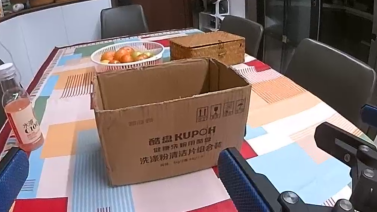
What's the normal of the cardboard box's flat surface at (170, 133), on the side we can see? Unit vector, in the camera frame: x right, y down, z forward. (0.33, 0.49, -0.81)
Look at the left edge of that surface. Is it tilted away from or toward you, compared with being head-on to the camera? Toward me.
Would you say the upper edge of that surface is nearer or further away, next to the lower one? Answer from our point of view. Nearer.
